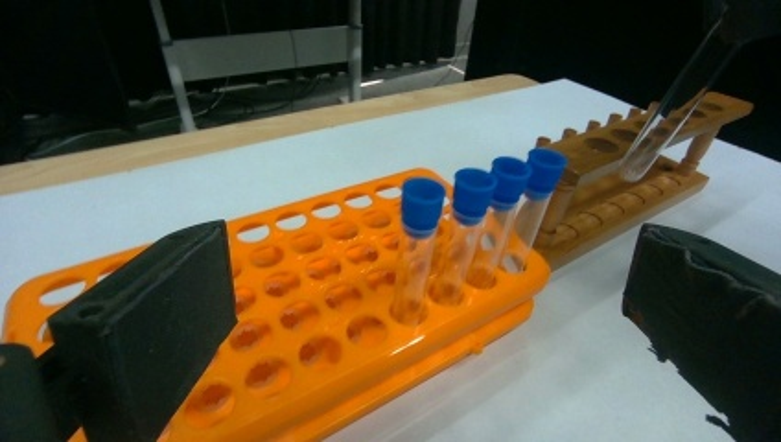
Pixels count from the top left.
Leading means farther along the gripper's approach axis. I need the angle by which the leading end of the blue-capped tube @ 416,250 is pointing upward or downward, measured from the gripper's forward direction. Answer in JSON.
{"direction": "down", "degrees": 66}

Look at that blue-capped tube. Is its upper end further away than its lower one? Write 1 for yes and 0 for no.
0

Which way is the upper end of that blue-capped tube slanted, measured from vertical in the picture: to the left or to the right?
Right

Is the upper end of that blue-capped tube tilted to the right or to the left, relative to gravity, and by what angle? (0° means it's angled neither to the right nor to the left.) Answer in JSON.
{"direction": "right", "degrees": 1}

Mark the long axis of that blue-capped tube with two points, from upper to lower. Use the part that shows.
428,178 and 404,324

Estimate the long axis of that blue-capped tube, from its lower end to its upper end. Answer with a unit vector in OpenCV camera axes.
x=0.07, y=-0.75, z=-0.66

